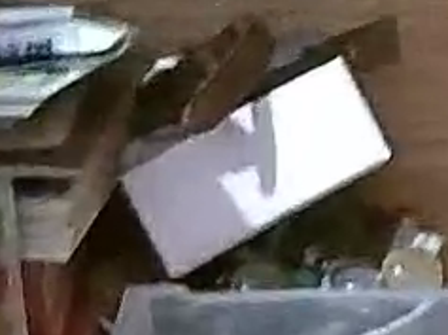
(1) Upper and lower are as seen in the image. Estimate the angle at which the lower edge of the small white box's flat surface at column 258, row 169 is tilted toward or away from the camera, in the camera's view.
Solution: Toward by 2 deg
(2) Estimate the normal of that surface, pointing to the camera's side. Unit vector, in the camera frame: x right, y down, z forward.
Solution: x=-0.02, y=-0.03, z=-1.00
